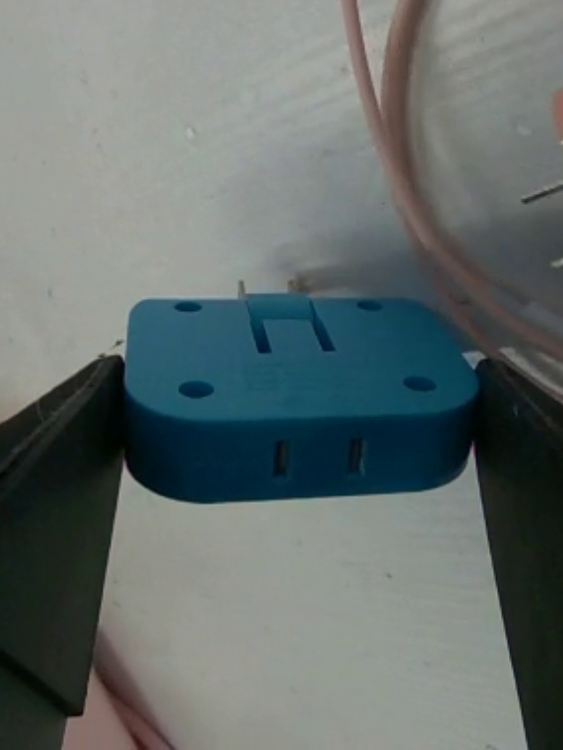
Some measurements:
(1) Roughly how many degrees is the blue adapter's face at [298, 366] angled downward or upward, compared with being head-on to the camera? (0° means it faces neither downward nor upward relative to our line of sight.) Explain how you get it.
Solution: Normal (right, down, forward): [0.05, -0.89, -0.46]
Result: 63 degrees up
